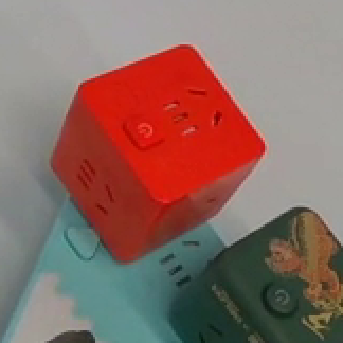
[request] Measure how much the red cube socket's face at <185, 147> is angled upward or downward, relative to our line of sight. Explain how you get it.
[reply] Normal (right, down, forward): x=0.28, y=-0.45, z=-0.85
Result: Up by 30°.
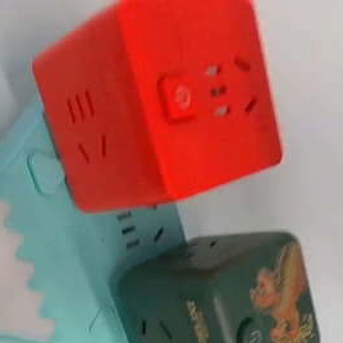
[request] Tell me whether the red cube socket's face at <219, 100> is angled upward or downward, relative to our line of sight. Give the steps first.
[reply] Normal (right, down, forward): x=0.56, y=-0.09, z=-0.82
Result: Up.
